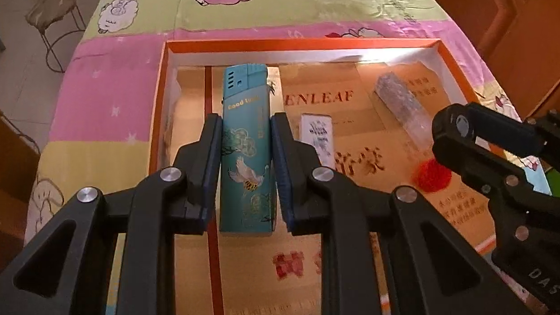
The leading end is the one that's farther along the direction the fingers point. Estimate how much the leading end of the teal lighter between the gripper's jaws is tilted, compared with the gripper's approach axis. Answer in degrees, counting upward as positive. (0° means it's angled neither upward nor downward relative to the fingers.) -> 40
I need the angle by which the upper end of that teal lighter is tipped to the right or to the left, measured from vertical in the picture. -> left by 1 deg
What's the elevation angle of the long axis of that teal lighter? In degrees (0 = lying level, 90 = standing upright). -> 12 deg
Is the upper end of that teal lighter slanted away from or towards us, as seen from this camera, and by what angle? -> away by 16 deg
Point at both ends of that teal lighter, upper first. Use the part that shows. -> column 246, row 64 and column 248, row 233
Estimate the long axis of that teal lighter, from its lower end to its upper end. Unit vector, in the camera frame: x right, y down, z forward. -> [-0.06, -0.98, 0.21]
